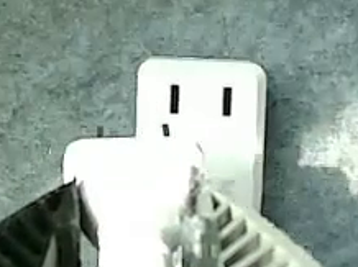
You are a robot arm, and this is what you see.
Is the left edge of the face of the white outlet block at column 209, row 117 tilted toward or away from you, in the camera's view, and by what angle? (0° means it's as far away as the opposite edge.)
0 degrees

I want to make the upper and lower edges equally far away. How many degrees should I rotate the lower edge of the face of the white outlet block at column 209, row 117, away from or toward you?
turn it toward me by 4 degrees

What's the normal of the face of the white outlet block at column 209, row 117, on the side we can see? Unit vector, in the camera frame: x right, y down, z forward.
x=-0.04, y=0.10, z=-0.99

